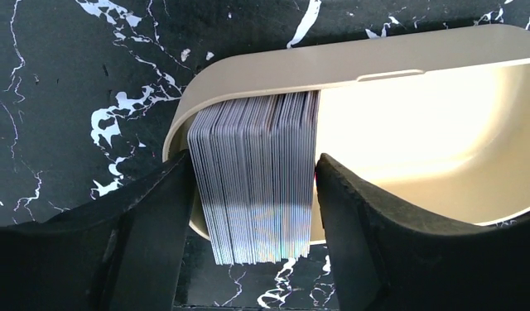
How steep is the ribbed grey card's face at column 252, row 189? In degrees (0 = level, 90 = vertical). 5 degrees
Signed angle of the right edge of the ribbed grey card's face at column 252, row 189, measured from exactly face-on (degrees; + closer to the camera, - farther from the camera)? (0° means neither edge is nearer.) 2
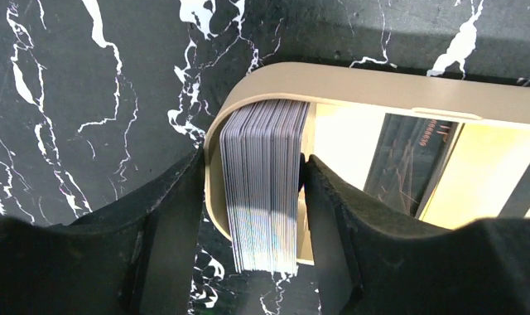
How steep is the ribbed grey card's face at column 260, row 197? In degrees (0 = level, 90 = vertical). 3 degrees
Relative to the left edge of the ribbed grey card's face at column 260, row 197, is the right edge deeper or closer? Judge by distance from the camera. Closer
